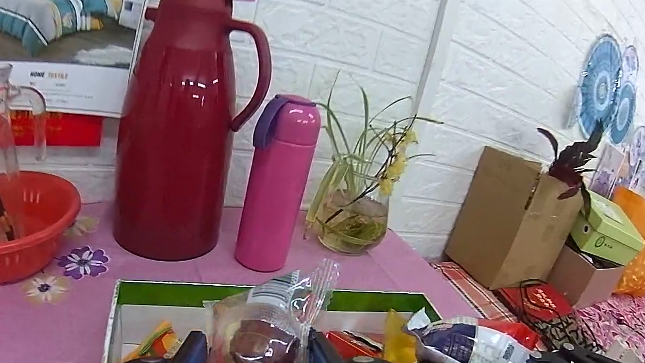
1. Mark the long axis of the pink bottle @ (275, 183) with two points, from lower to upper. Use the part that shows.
(260, 272) and (291, 94)
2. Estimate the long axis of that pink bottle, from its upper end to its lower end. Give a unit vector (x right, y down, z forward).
x=-0.21, y=0.91, z=0.35
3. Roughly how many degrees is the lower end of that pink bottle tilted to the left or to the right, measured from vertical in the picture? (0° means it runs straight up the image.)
10° left
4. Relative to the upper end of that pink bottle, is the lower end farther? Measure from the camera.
Yes
